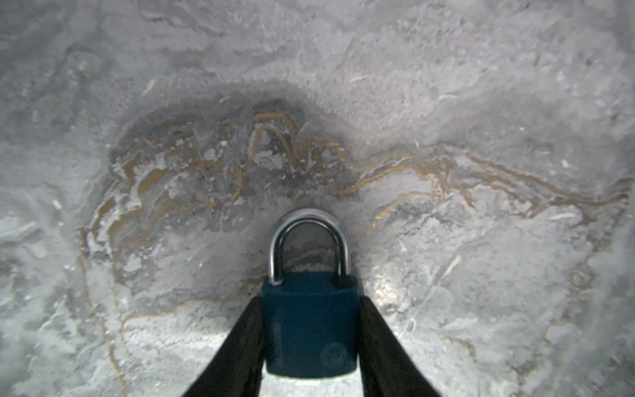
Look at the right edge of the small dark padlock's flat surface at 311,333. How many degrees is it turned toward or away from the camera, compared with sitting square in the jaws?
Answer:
1 degree toward
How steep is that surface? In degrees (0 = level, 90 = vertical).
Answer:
2 degrees
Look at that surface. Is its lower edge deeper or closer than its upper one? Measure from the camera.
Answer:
deeper
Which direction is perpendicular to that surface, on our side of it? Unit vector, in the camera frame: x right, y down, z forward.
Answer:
x=0.01, y=0.18, z=-0.98
